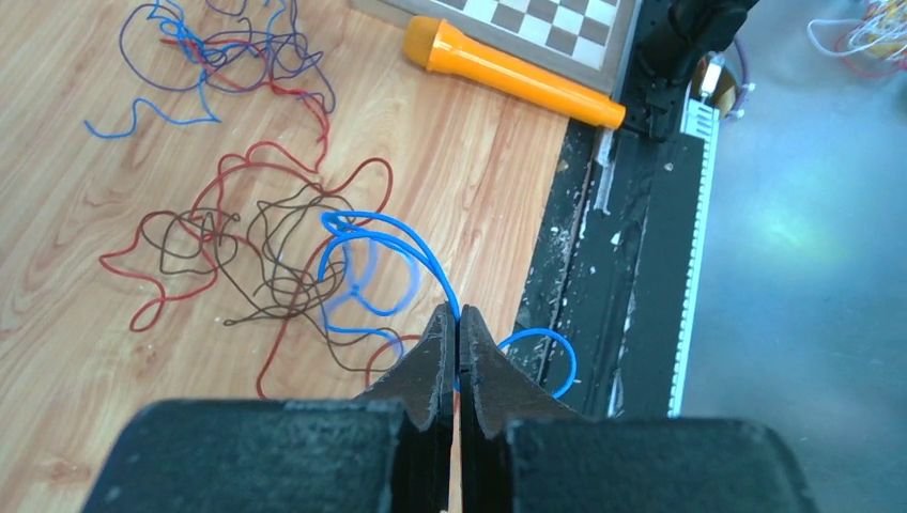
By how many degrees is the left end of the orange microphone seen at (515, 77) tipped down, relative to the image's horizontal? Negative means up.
-22
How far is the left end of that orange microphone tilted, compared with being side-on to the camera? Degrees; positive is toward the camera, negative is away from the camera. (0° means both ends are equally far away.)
10
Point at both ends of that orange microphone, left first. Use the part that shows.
(406, 32) and (622, 121)
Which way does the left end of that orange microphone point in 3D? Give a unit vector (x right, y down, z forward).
x=-0.94, y=-0.30, z=-0.17
